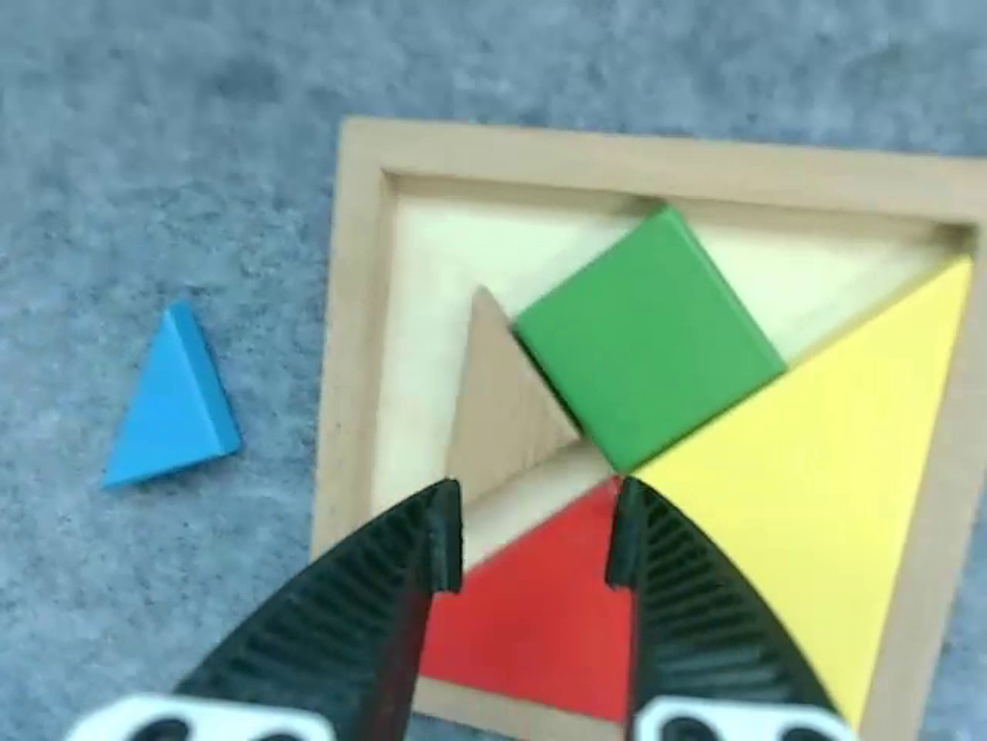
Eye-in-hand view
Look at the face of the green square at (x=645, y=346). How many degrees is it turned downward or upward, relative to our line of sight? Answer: 6° downward
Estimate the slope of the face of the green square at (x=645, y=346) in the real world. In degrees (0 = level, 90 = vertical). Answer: 1°
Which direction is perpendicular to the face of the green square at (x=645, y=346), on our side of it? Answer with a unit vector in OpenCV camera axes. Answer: [-0.26, 0.14, -0.95]
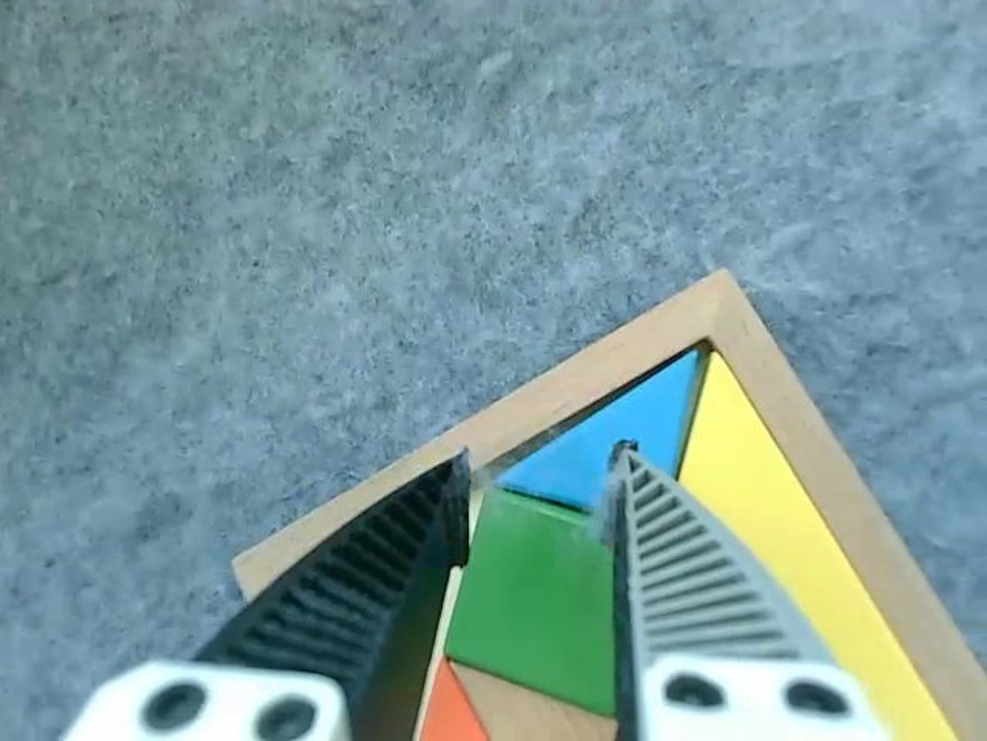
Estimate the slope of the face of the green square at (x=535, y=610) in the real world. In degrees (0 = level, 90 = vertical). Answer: 1°
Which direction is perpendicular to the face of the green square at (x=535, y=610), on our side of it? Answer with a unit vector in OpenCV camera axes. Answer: [-0.20, -0.03, -0.98]
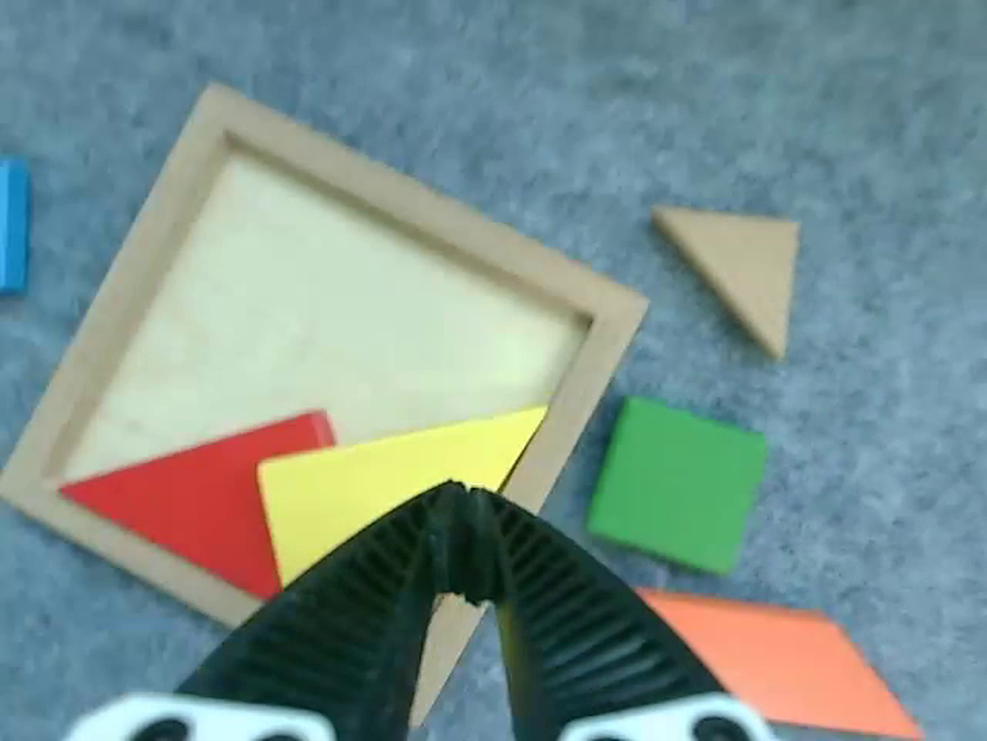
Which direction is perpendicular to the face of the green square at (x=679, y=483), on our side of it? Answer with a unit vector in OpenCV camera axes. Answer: [-0.06, -0.03, -1.00]
